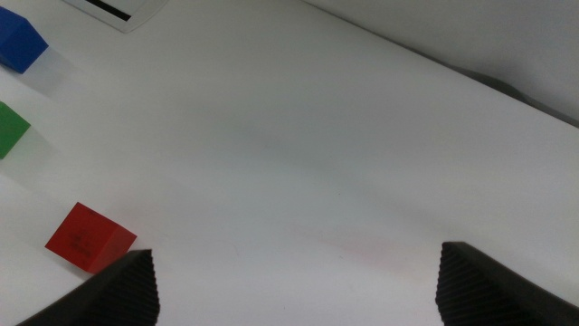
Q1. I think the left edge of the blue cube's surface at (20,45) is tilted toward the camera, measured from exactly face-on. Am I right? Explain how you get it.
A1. Normal (right, down, forward): [0.88, 0.45, -0.14]
Result: yep

